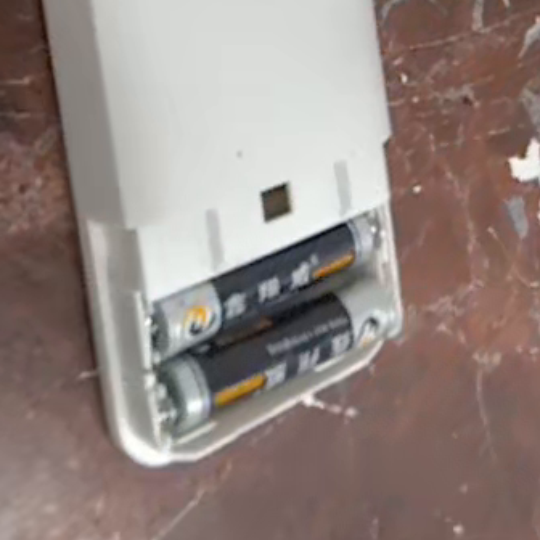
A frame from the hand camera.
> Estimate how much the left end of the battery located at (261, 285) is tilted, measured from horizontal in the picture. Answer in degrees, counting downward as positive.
24
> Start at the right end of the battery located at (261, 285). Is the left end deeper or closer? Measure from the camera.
closer
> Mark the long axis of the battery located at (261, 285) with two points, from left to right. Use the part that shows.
(148, 336) and (374, 235)
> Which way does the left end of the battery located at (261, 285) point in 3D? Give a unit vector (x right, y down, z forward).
[-0.74, 0.30, -0.61]
